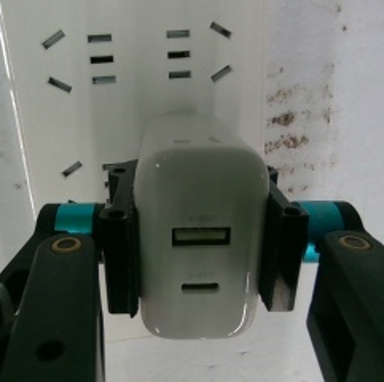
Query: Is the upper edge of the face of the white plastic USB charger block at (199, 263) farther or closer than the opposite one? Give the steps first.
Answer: Normal (right, down, forward): x=0.13, y=0.29, z=-0.95
Result: closer
